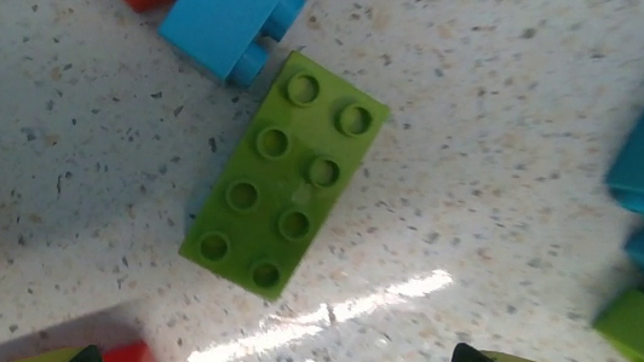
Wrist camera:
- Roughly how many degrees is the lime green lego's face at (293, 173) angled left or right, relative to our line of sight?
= 7° right.
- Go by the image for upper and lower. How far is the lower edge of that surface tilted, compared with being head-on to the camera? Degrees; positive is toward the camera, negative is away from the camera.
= -4
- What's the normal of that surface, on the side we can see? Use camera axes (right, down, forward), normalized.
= x=0.18, y=0.09, z=-0.98
